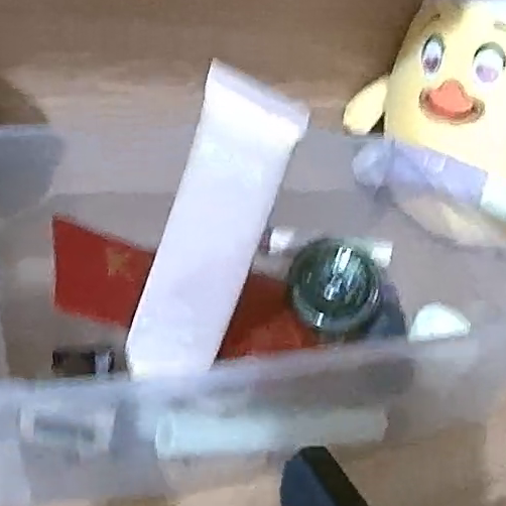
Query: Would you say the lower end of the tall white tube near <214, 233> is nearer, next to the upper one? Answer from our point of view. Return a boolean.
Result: False
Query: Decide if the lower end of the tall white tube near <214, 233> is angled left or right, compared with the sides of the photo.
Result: Left
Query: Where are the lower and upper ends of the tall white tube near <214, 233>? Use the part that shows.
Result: <157, 387> and <265, 77>
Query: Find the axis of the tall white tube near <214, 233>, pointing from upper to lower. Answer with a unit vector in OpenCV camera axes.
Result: [-0.32, 0.78, 0.54]
